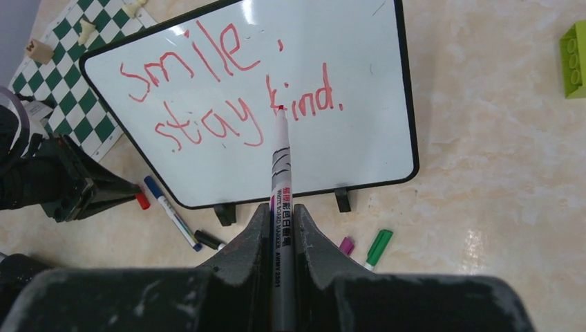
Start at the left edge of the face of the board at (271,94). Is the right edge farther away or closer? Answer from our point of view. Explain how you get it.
Normal (right, down, forward): x=-0.15, y=0.60, z=-0.78
Result: Closer
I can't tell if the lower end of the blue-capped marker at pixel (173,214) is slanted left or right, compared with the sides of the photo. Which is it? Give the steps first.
Ends: lower (199,250); upper (146,176)
Result: Right
